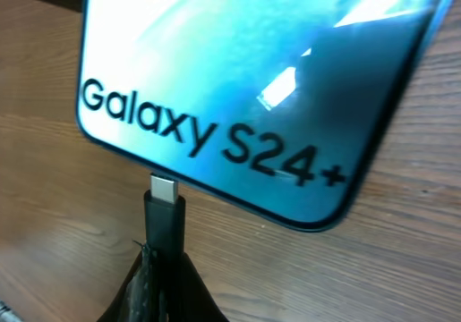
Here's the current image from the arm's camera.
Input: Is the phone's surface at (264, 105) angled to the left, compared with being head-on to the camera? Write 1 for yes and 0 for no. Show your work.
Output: Normal (right, down, forward): [-0.30, 0.18, -0.94]
Result: 1
